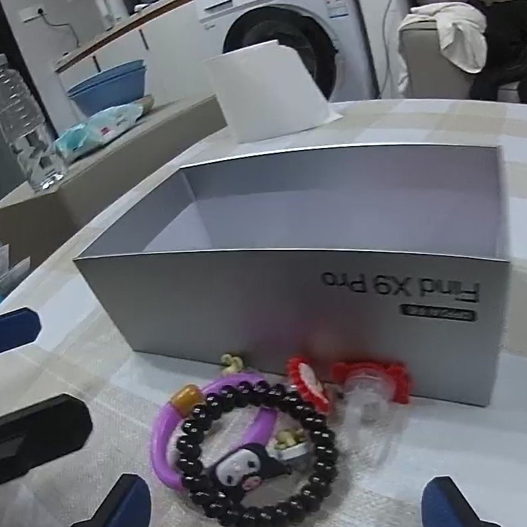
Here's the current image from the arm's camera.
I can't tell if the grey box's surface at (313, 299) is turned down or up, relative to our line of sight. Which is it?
Down
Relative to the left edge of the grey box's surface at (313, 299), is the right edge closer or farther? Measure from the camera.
Closer
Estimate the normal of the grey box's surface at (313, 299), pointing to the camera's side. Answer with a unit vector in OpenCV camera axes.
x=-0.42, y=0.58, z=-0.70
